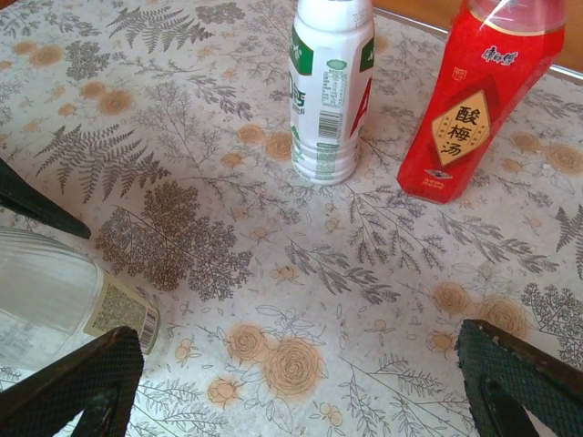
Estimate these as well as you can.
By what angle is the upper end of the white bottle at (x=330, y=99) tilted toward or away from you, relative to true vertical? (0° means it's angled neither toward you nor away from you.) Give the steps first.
Ends: upper (x=334, y=0); lower (x=326, y=184)
Axis, lower to upper (right, down, forward): x=-0.06, y=-0.53, z=-0.84
Up: x=-0.04, y=-0.49, z=-0.87
Result: 3° away from me
